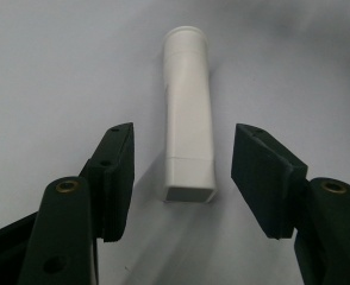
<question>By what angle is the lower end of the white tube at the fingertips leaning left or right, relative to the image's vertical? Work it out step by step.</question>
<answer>Ends: lower [194, 202]; upper [182, 26]
Result: right by 4°</answer>
